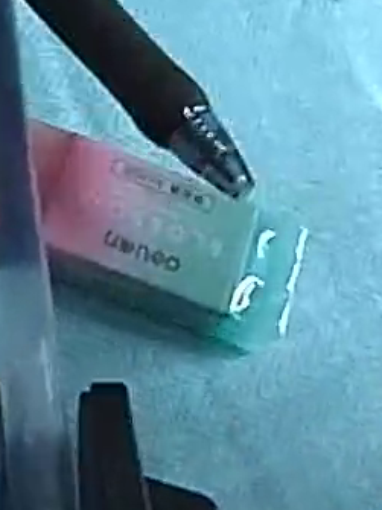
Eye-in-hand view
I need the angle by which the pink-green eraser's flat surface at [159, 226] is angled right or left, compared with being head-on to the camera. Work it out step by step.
Normal (right, down, forward): x=0.29, y=-0.33, z=-0.90
Result: Right by 16 degrees
